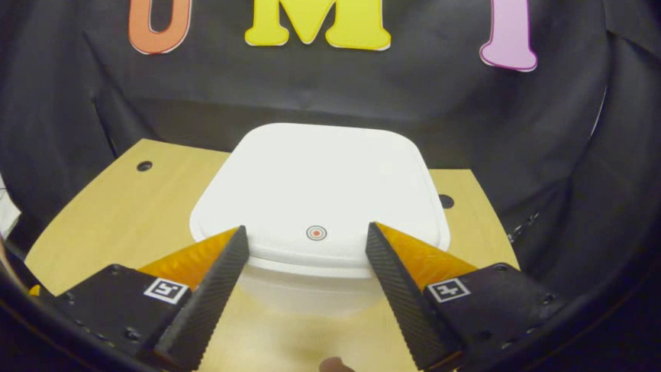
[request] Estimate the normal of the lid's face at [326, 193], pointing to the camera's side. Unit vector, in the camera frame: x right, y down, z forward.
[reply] [0.08, -0.69, -0.72]
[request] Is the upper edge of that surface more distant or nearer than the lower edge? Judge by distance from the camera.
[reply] More distant.
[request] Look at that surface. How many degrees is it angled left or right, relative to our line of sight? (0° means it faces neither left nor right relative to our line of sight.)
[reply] Right by 5 deg.
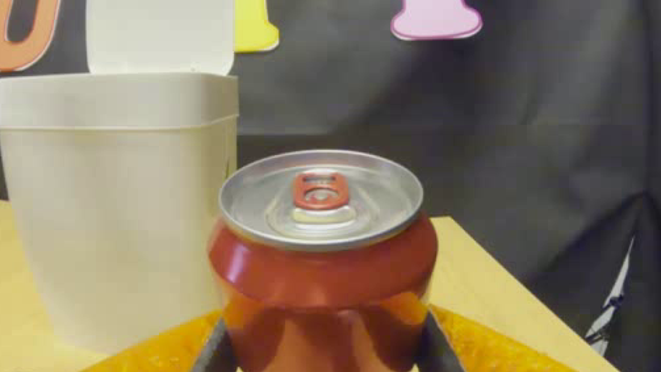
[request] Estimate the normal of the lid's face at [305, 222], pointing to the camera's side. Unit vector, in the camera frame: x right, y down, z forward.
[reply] [0.00, -0.84, -0.55]
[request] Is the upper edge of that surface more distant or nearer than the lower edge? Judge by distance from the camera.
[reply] More distant.
